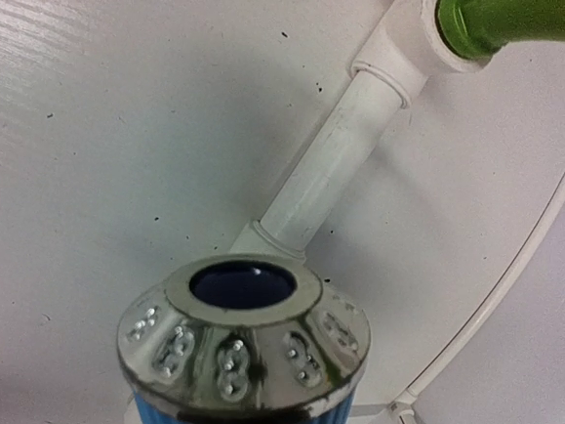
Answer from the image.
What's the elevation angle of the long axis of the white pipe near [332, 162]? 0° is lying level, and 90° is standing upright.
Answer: 1°
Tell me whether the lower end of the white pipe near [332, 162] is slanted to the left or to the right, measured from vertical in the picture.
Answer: to the left
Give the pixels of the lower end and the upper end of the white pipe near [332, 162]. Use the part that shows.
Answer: [277, 241] and [385, 82]
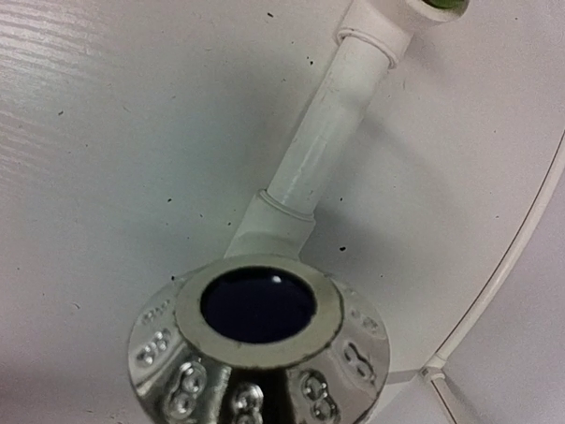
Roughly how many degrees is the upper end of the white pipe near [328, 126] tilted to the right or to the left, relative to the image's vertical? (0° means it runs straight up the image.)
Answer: to the right by 27°
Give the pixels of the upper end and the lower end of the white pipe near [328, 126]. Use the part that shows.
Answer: [369, 43] and [287, 208]
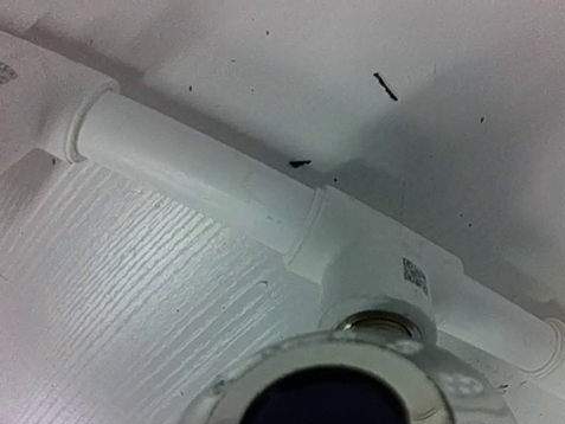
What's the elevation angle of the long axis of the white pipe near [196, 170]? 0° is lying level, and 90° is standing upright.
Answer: 2°
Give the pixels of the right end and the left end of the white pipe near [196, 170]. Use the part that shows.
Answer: [304, 227] and [86, 115]
